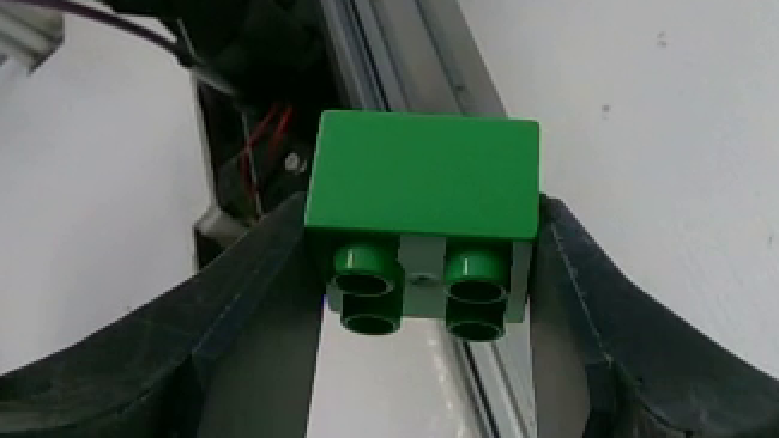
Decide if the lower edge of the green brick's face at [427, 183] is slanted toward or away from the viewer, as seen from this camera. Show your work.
Normal (right, down, forward): x=-0.08, y=-0.31, z=-0.95
Result: Toward the viewer.
